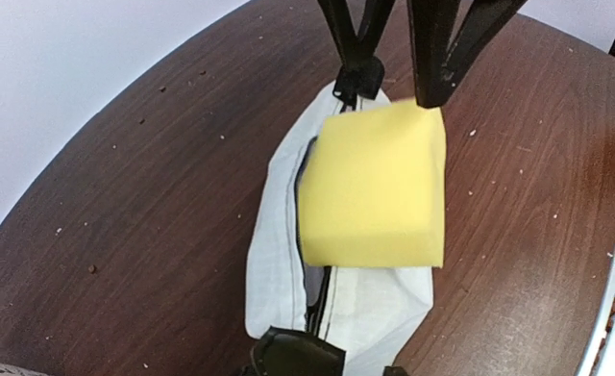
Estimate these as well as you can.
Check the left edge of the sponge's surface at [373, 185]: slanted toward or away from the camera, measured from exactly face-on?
away from the camera
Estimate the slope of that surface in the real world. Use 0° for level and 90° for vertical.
13°
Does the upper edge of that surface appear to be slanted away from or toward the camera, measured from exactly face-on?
away from the camera
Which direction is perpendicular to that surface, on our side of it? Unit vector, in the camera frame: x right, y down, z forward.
(-0.39, -0.55, -0.74)
